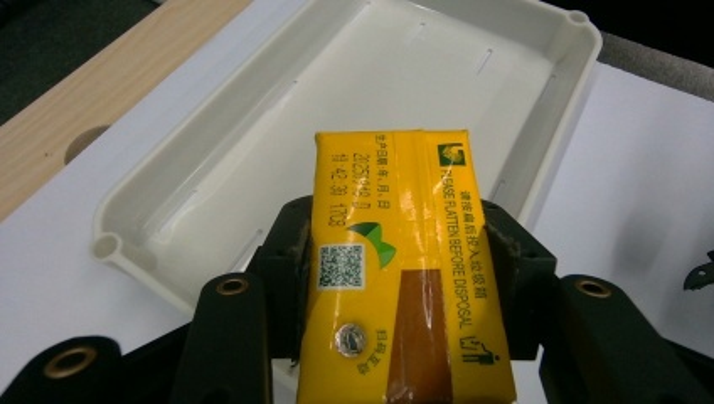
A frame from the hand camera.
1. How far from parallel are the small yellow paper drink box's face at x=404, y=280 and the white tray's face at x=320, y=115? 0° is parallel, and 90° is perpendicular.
1 degree.
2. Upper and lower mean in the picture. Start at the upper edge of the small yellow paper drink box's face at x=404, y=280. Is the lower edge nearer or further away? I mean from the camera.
Nearer.
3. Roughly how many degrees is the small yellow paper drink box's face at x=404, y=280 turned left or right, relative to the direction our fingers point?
0 degrees.
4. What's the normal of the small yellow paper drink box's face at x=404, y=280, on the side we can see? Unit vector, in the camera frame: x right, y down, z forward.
x=0.00, y=-0.44, z=-0.90
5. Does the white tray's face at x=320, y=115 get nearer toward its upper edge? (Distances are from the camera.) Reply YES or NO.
NO
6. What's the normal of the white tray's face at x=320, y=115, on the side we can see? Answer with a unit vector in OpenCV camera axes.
x=0.01, y=-0.42, z=-0.91
